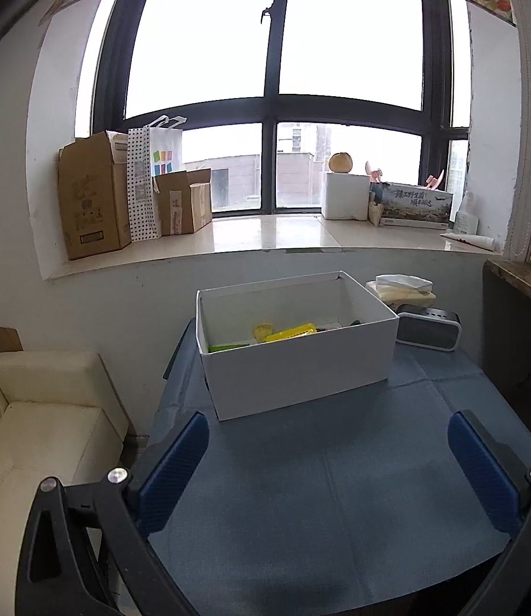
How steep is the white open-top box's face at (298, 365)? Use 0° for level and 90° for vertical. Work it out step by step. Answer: Normal (right, down, forward): x=0.21, y=0.43, z=-0.88
Up: x=-0.07, y=-0.89, z=-0.46
Result: 90 degrees.
